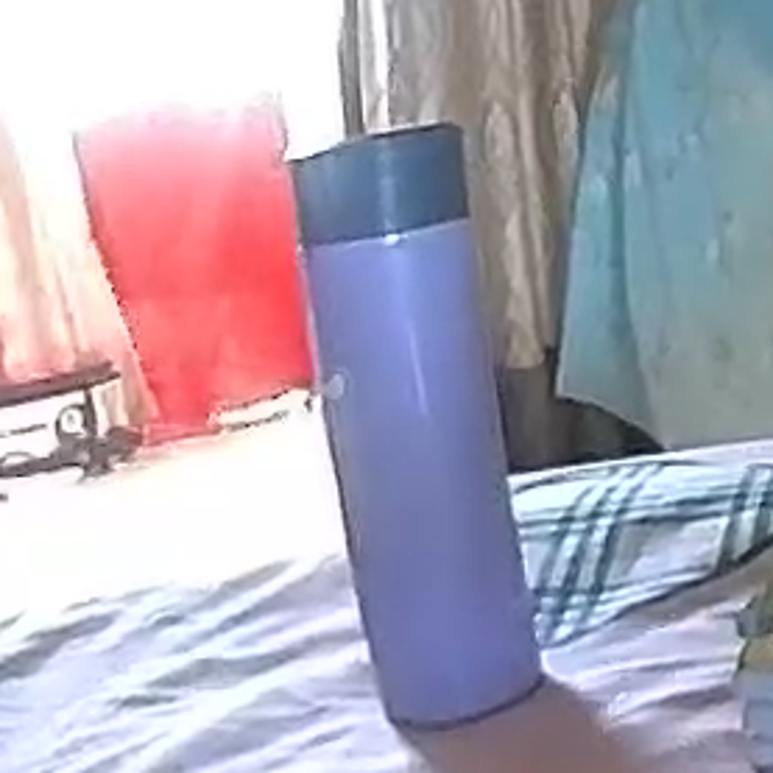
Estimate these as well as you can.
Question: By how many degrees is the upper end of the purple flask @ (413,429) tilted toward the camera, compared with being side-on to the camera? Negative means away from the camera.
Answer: 9

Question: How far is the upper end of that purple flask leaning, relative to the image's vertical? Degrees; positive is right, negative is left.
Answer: -10

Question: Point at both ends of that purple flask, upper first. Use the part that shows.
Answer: (372,134) and (473,722)

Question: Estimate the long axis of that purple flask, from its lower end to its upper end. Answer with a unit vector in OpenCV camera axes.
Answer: x=-0.19, y=-0.97, z=-0.12

